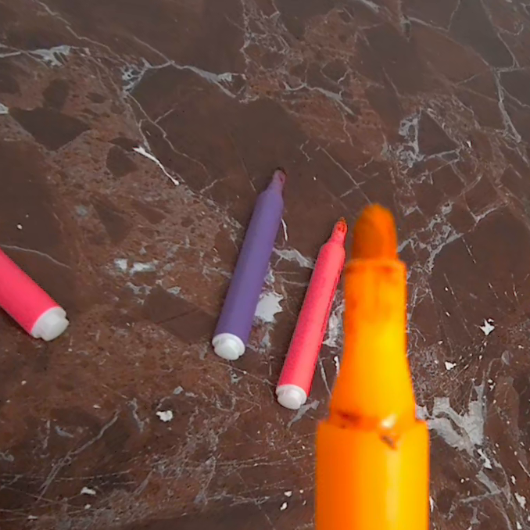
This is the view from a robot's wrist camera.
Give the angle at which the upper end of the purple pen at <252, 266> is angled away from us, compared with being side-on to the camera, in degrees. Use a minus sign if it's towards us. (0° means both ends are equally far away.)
40

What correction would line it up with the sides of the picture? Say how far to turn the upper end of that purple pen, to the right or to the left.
turn it left by 16°

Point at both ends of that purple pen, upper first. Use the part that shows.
<280, 169> and <224, 358>

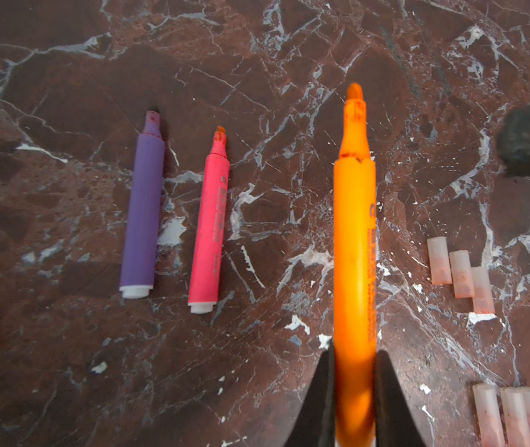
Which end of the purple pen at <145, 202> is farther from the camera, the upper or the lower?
upper

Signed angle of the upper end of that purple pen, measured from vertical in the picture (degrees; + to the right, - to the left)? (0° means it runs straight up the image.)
5

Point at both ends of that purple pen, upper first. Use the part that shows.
<154, 107> and <136, 298>

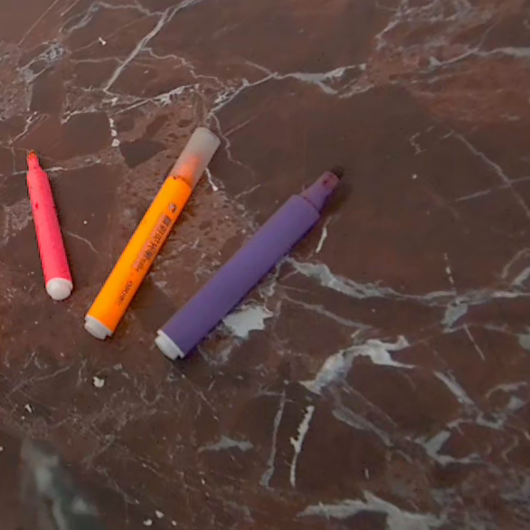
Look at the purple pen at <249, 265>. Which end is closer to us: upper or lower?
lower

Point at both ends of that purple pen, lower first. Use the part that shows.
<163, 353> and <341, 169>

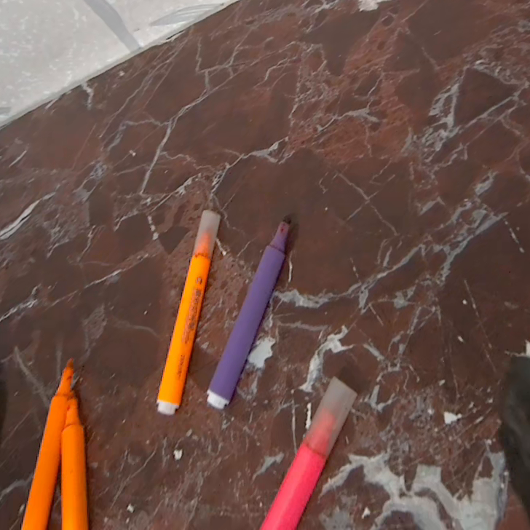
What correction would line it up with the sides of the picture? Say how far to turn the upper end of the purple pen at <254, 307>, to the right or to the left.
turn it left by 21°

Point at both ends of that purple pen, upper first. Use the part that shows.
<289, 218> and <215, 408>

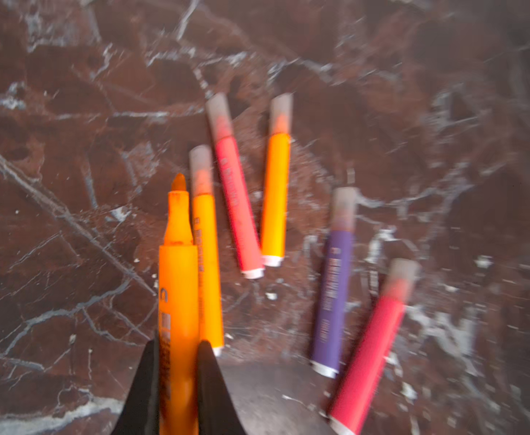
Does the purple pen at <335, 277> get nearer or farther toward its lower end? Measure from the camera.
nearer

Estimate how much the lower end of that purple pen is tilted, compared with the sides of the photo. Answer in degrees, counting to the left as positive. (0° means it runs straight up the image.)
7

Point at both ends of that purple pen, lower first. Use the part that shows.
<322, 375> and <347, 187>

